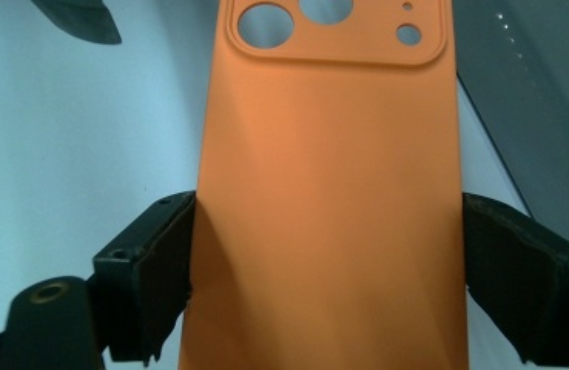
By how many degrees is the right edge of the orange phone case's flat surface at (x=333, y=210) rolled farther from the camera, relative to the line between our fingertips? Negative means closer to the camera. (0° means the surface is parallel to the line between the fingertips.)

-2

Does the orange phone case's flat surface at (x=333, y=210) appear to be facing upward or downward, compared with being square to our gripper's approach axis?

Up

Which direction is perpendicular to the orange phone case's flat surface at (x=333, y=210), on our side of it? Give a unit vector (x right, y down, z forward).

x=-0.04, y=-0.17, z=-0.98

